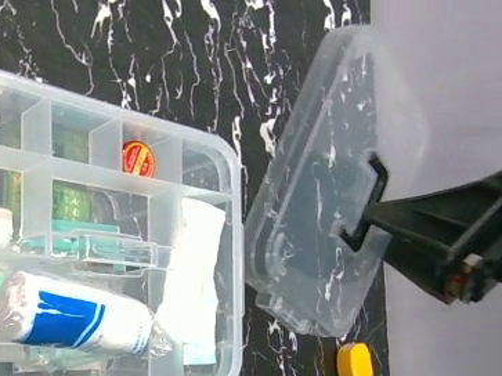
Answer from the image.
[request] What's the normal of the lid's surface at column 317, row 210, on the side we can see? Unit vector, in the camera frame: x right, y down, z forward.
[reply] (0.79, 0.02, -0.61)
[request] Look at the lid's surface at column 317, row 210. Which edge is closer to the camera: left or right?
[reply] left
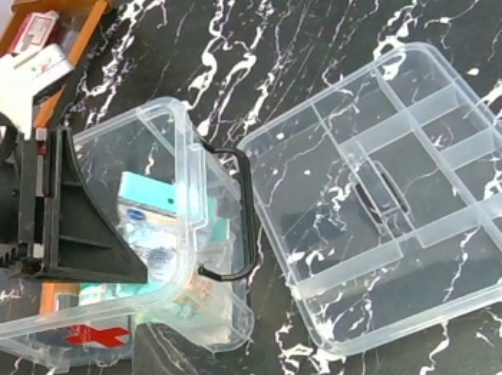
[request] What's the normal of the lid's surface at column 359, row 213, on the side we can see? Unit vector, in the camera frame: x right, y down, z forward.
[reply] (-0.40, -0.46, -0.79)
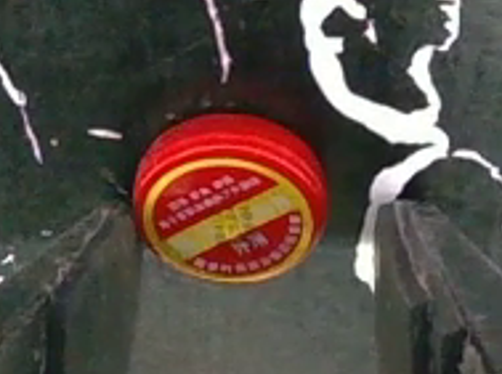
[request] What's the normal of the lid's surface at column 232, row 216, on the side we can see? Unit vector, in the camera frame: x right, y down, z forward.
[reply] (-0.01, 0.64, -0.77)
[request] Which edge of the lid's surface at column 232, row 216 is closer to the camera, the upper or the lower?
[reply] upper
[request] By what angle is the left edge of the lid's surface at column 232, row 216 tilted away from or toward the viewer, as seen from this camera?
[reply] away by 2°
